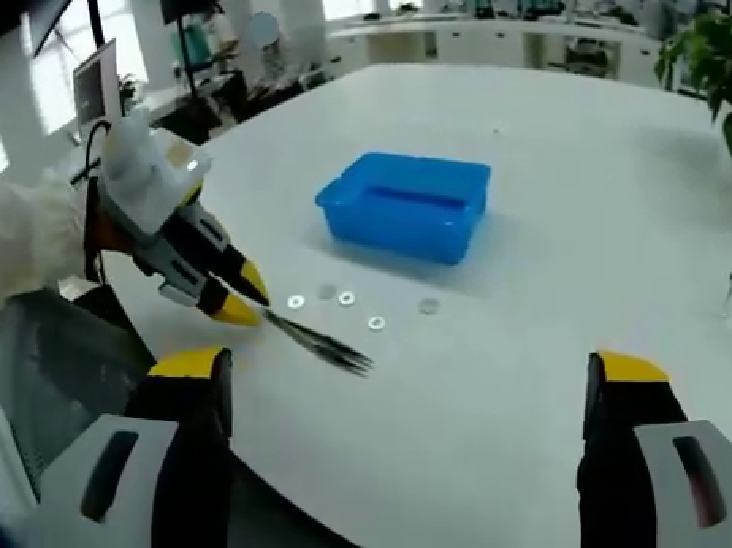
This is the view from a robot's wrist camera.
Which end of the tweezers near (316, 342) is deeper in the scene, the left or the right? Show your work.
Ends: left (263, 312); right (371, 370)
Axis, right to left (right, down, forward): [-0.82, -0.28, 0.50]
Result: the left end
